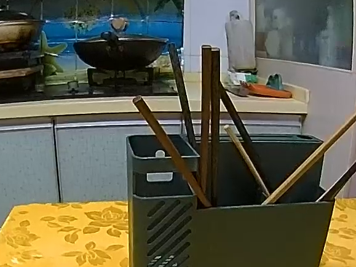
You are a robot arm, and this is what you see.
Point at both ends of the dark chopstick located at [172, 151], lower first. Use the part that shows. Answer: [208, 207] and [135, 97]
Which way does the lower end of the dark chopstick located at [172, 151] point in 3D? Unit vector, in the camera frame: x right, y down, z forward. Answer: [0.43, 0.69, 0.59]
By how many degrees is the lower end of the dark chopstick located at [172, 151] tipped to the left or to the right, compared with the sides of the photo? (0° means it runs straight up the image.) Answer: 34° to the right.
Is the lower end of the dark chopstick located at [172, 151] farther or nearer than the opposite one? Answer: Farther.
